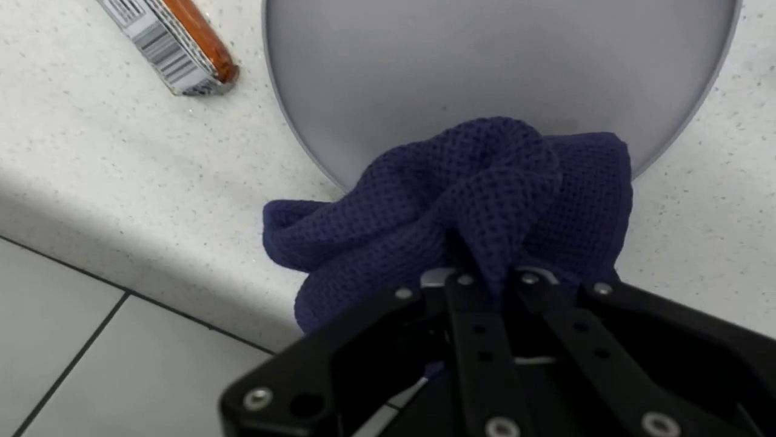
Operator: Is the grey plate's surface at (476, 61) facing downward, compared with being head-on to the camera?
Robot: Yes.
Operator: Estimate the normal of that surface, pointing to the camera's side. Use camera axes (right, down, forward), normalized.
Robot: x=-0.08, y=0.58, z=-0.81
